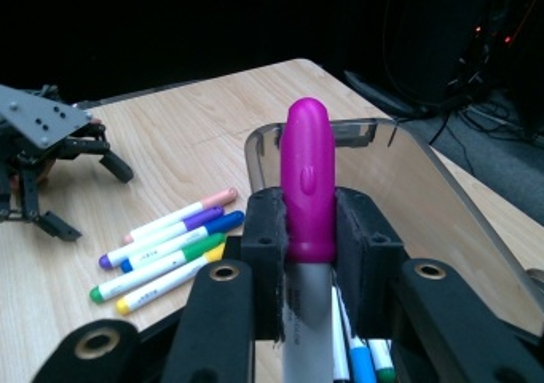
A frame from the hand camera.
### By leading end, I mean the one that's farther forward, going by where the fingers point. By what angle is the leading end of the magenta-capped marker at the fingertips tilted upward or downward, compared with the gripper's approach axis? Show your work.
Ends: upper [307, 97]; lower [311, 262]
Axis, lower to upper (right, down, forward): (0.00, -0.98, 0.19)
Fingers: (0.01, -0.31, 0.95)
Result: 61 degrees upward

